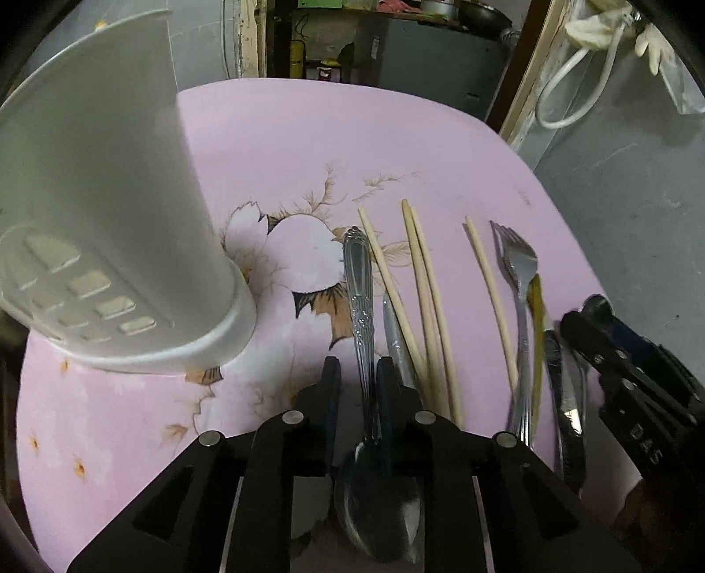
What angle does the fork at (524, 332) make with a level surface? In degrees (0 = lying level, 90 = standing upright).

4 degrees.

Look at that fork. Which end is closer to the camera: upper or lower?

The lower end.

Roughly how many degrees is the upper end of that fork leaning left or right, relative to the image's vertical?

Left by 1 degree.

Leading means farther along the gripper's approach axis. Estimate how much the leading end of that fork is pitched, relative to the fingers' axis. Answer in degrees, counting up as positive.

51

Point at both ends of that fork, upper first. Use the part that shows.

(511, 217) and (516, 448)

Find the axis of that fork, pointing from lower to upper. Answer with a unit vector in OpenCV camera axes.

x=0.20, y=-0.88, z=0.44

